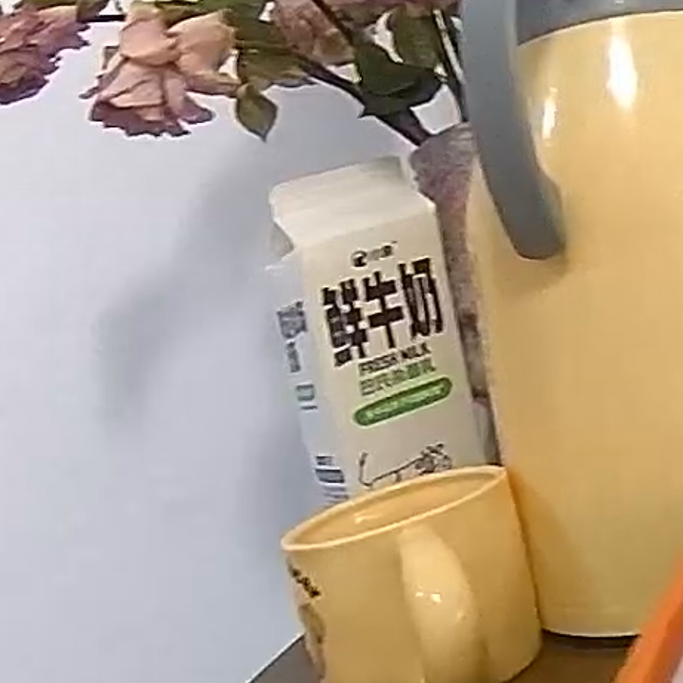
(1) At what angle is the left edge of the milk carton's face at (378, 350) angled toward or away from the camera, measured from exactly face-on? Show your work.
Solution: Normal (right, down, forward): (0.21, -0.07, -0.98)
Result: Toward by 14°.
